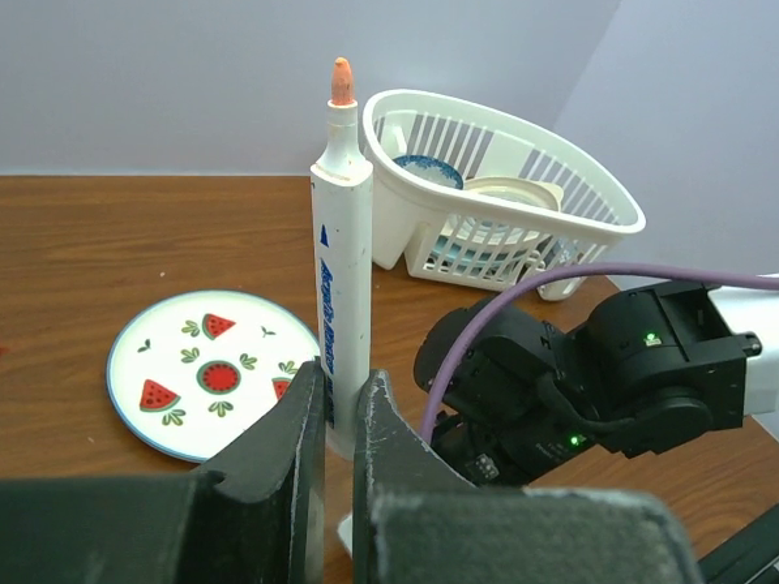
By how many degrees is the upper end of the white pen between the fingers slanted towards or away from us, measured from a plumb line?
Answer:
Away by 4 deg
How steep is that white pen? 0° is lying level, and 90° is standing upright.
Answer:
74 deg
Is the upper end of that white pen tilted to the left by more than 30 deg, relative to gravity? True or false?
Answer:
False
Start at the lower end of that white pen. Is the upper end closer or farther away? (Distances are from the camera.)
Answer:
Closer
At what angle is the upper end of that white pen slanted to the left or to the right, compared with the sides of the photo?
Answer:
Left by 1 deg
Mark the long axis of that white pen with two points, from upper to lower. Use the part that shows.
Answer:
column 342, row 57 and column 346, row 458
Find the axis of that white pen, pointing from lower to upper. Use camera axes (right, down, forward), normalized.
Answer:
x=0.04, y=-0.83, z=-0.56
